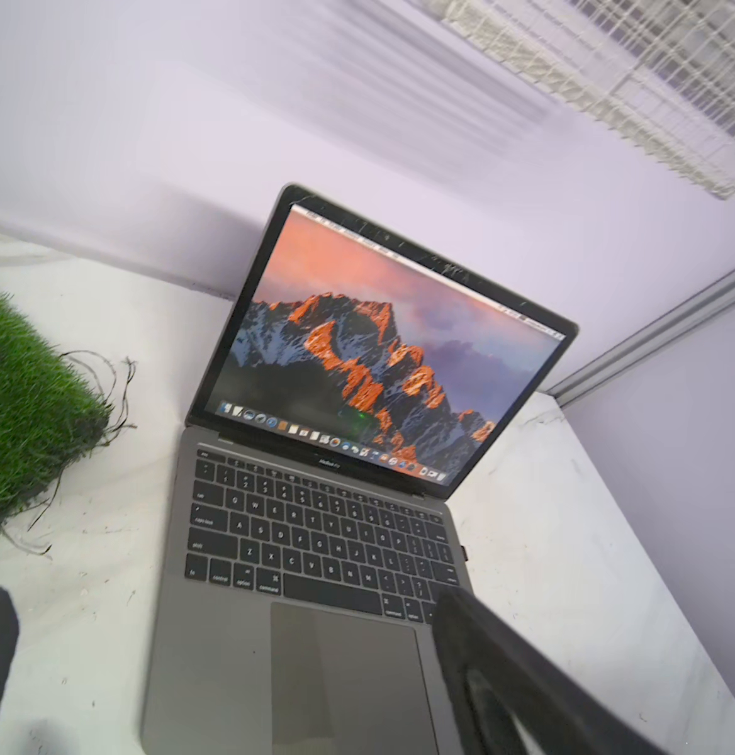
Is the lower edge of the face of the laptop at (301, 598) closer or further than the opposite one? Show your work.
Normal (right, down, forward): (0.60, -0.57, -0.57)
Result: closer
